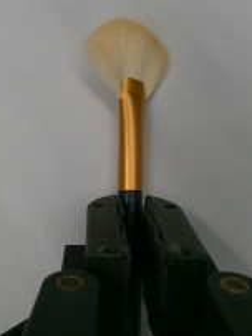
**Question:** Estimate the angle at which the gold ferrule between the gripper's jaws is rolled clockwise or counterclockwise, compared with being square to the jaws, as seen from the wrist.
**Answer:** Clockwise by 1°.

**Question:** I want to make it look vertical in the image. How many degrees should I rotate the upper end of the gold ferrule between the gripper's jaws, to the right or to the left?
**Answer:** Turn it to the left by 1°.

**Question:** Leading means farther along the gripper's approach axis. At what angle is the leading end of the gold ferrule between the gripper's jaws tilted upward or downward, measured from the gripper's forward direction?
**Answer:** Upward by 68°.

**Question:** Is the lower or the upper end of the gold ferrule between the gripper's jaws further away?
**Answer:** The upper end.

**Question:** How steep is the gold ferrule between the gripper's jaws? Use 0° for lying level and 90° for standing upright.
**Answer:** 3°.

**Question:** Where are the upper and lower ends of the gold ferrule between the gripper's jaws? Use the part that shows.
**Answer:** (132, 78) and (131, 189)

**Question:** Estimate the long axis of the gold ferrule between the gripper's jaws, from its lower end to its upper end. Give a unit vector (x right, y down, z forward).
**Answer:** (0.01, -0.99, 0.17)

